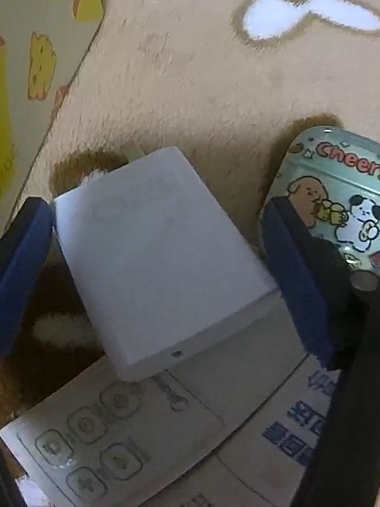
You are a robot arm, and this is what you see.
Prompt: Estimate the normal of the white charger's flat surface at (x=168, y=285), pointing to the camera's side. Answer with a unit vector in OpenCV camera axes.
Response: x=-0.03, y=-0.43, z=-0.90

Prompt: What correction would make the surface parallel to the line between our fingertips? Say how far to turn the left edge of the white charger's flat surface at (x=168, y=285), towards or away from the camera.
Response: turn it 6° towards the camera

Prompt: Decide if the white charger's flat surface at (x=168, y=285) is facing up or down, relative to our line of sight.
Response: up

